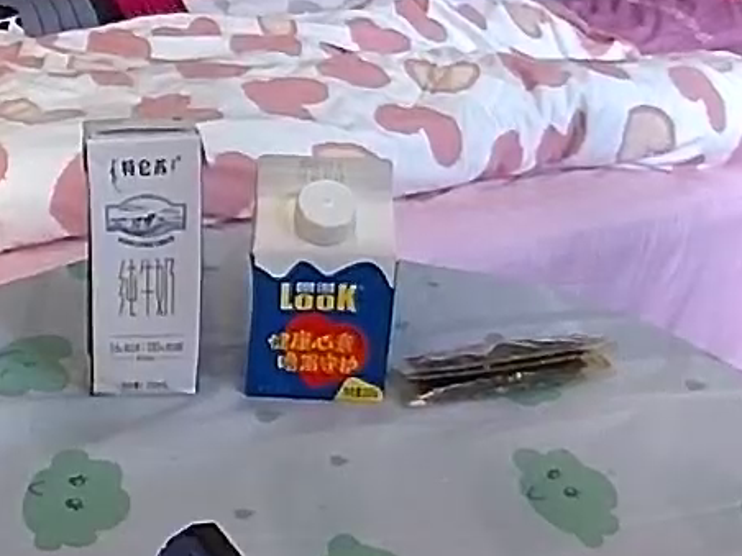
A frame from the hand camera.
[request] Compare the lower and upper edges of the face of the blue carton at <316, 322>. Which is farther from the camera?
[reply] lower
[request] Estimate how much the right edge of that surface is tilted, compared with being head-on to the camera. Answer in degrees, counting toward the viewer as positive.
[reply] -3
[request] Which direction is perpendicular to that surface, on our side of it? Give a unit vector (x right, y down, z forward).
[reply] (0.11, 0.35, -0.93)
